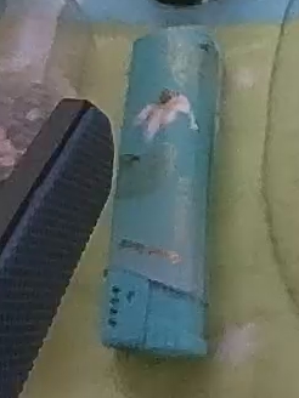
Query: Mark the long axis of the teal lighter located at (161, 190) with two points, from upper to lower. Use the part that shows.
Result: (180, 25) and (148, 354)
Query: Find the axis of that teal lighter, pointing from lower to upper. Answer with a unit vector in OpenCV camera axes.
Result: [0.11, -0.93, 0.36]
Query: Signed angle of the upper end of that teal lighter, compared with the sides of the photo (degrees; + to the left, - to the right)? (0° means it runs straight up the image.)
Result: -6
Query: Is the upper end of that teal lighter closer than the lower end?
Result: No.
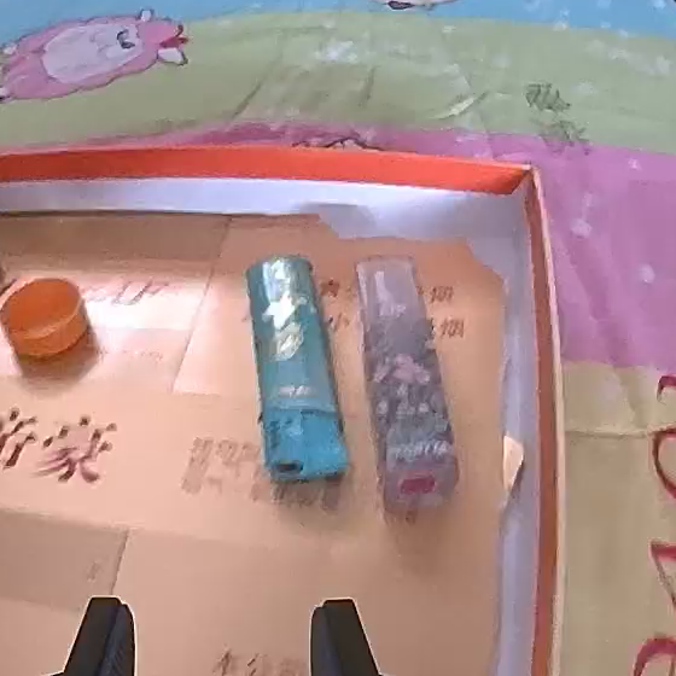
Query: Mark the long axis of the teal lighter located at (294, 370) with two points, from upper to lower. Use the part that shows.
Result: (281, 255) and (305, 484)
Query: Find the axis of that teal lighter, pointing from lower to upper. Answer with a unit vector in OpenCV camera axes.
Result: [-0.12, -0.73, 0.67]
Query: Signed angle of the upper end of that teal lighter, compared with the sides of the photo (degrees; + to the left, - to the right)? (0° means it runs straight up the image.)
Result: 6
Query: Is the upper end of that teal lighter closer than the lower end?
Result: No.
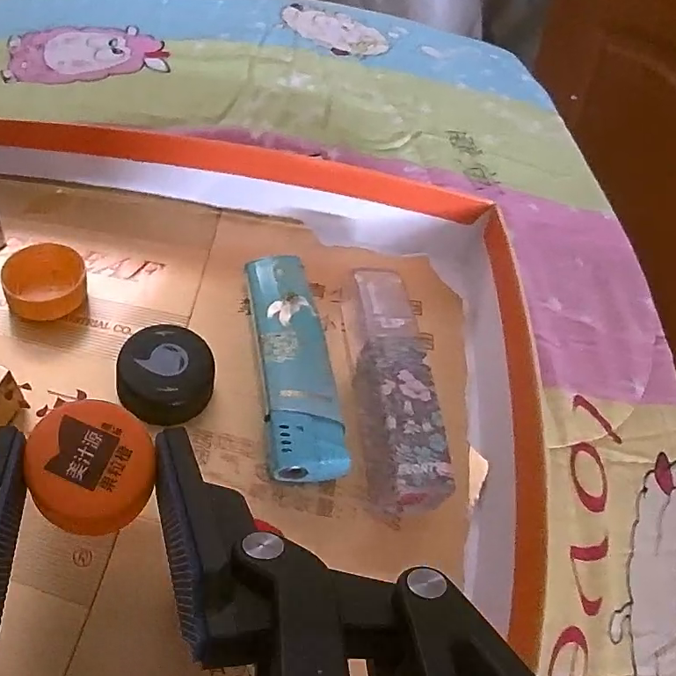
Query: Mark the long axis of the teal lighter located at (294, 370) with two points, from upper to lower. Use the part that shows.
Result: (271, 255) and (312, 485)
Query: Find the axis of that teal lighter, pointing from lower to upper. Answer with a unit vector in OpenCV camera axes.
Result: [-0.22, -0.78, 0.59]
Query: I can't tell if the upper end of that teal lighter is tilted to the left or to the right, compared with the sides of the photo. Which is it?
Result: Left.
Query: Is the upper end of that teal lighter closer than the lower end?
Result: No.
